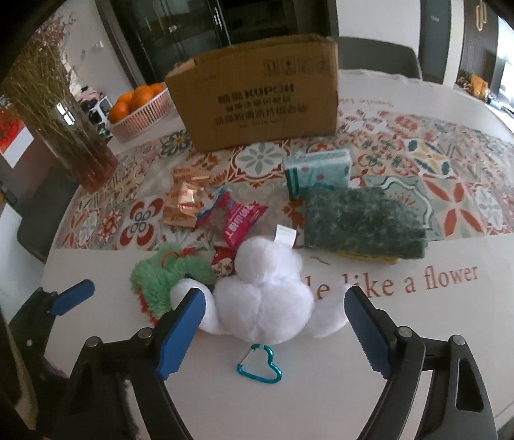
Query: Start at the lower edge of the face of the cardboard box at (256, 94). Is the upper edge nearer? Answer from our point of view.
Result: Yes
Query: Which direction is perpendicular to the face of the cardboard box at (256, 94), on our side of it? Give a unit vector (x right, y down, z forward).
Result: x=-0.03, y=0.84, z=-0.54
